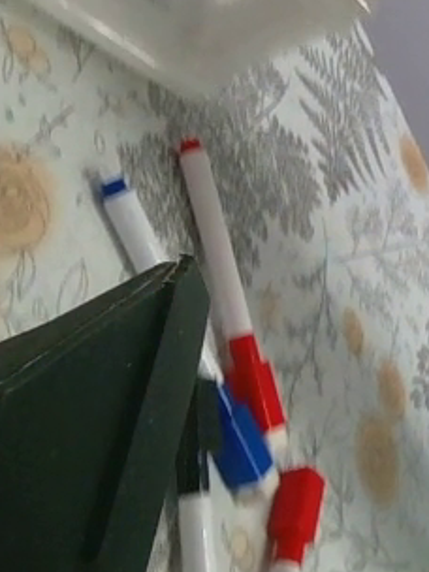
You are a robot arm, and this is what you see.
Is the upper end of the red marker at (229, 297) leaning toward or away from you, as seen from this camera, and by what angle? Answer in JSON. {"direction": "away", "degrees": 8}
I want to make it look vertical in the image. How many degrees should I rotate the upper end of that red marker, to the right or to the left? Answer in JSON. {"turn": "right", "degrees": 15}
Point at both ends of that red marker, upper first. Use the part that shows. (186, 138) and (275, 460)
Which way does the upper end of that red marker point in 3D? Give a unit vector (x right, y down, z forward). (-0.27, -0.95, 0.15)
